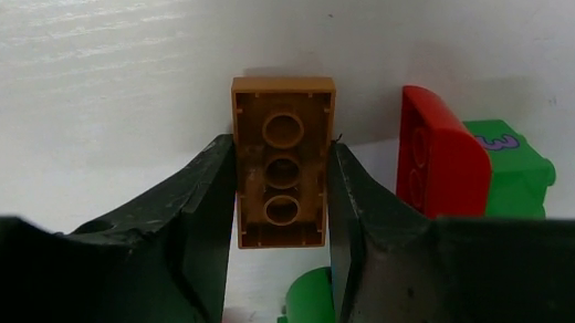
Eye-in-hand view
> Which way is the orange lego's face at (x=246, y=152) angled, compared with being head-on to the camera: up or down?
down
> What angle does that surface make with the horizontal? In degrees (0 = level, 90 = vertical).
1 degree
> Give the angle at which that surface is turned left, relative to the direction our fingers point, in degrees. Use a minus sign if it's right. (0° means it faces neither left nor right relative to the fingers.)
-5
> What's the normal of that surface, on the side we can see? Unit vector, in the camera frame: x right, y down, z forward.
(0.05, 0.52, -0.85)
